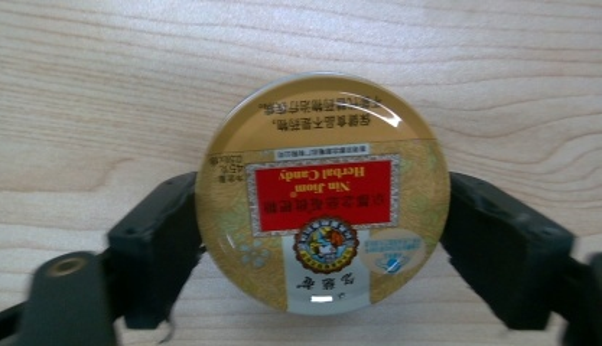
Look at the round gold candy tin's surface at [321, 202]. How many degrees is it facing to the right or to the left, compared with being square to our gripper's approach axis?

2° right

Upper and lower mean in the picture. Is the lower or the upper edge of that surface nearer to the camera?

Upper

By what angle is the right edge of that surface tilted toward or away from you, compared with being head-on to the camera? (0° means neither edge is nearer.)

7° away

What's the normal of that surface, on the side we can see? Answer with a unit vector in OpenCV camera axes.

[0.05, 0.25, -0.97]

